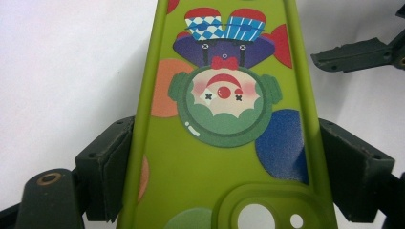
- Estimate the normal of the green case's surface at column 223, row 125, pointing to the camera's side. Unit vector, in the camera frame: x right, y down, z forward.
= [-0.03, -0.38, -0.92]
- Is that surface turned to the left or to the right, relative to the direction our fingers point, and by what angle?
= to the left by 2 deg
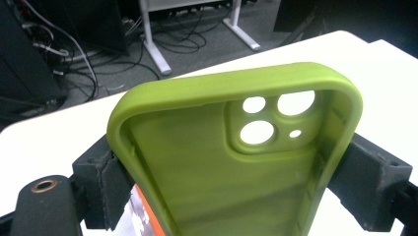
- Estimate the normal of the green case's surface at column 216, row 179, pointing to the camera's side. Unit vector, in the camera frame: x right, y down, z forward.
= [0.05, 0.54, -0.84]
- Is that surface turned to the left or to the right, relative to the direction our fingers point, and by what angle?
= to the right by 3 deg
